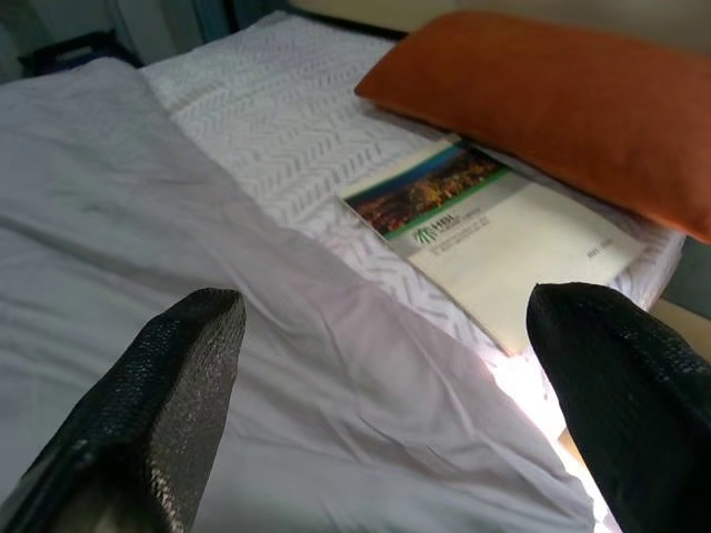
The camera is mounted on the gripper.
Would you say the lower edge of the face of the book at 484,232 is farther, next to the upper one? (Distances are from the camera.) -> no
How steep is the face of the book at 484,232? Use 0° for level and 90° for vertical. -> 3°
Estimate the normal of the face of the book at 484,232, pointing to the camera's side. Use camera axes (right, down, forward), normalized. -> (-0.09, -0.68, -0.73)
